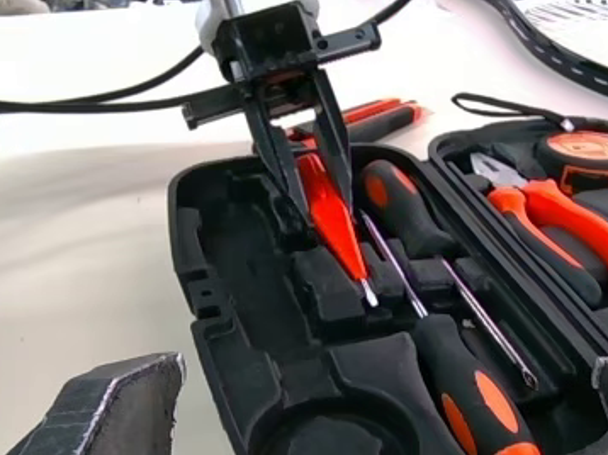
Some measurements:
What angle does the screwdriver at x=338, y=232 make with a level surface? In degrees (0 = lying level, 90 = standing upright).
8 deg

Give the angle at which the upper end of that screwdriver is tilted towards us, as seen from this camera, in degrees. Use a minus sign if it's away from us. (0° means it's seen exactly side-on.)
-48

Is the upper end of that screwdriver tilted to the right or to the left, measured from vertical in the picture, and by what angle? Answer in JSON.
{"direction": "left", "degrees": 24}

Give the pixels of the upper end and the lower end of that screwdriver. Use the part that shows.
x=303, y=155 and x=373, y=307

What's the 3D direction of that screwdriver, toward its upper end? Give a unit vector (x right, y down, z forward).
x=-0.25, y=-0.62, z=0.75

